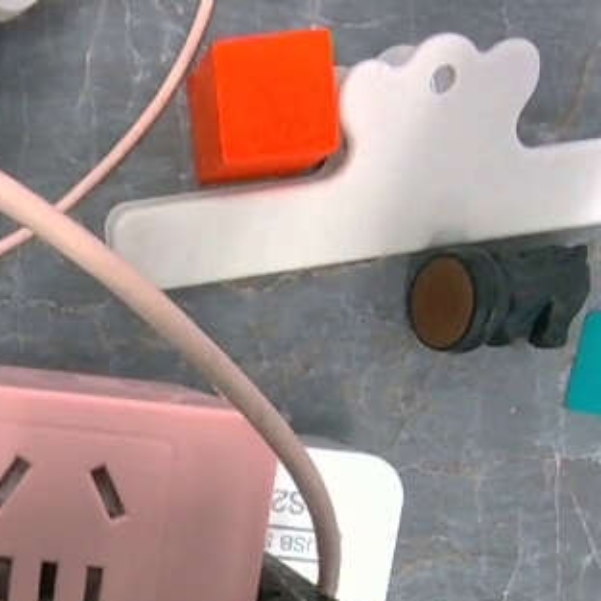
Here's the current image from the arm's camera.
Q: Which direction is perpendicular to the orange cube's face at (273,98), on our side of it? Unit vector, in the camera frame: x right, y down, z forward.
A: (0.32, -0.03, -0.95)
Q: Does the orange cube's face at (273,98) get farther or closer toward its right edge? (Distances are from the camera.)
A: Farther.
